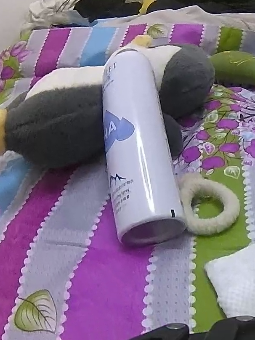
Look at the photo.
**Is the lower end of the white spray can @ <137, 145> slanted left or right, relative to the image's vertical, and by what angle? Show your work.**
Ends: lower <155, 243>; upper <128, 47>
Result: 8 deg right

